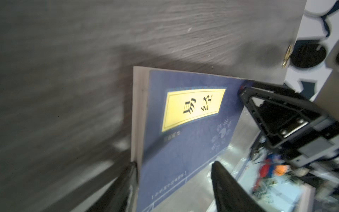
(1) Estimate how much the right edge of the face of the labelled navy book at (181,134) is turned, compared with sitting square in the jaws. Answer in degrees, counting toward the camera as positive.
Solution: -40
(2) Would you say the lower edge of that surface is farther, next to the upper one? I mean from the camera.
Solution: Yes.
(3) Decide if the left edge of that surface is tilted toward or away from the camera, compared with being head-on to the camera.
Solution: Toward the camera.
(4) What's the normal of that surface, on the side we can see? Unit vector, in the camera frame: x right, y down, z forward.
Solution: x=0.62, y=0.34, z=-0.71
